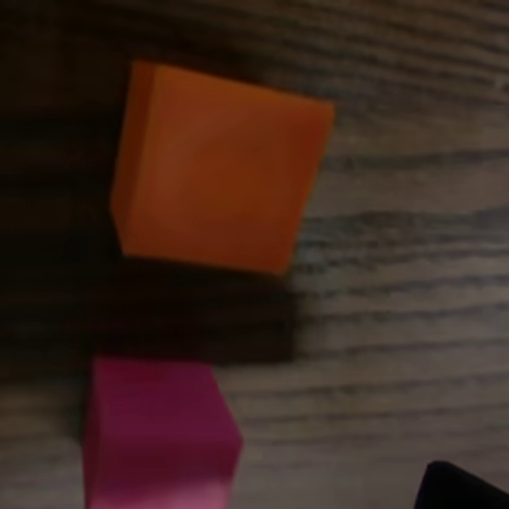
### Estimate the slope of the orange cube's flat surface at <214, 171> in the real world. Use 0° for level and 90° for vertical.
1°

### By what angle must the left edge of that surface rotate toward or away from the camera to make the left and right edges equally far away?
turn it away from the camera by 15°

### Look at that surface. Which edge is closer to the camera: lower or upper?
upper

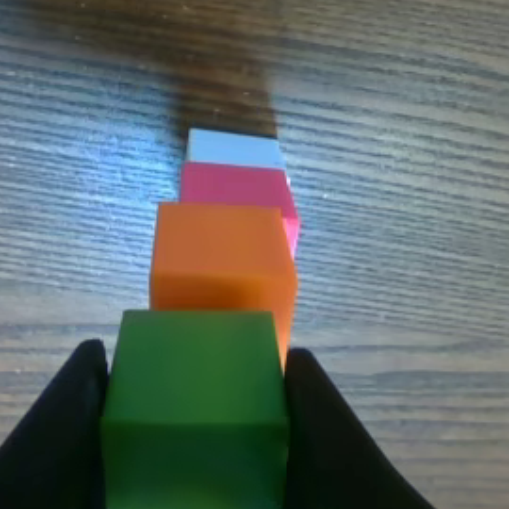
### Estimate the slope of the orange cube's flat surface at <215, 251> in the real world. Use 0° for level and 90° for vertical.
85°

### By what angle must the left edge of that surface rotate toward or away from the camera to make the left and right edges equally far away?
turn it away from the camera by 8°

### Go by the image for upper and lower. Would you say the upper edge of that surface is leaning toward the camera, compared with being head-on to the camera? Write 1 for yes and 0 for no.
0

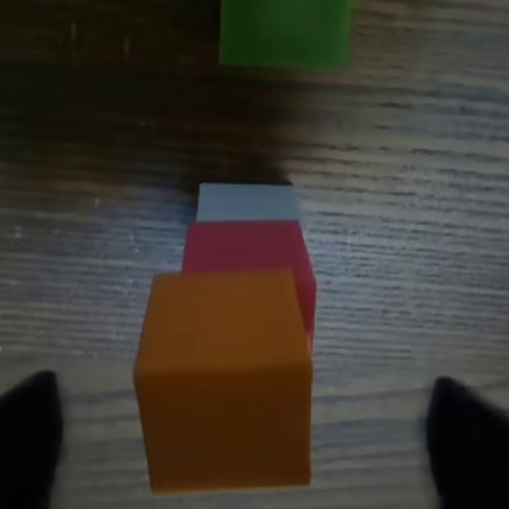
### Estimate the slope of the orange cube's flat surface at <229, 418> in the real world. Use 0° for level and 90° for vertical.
4°

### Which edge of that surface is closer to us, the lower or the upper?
upper

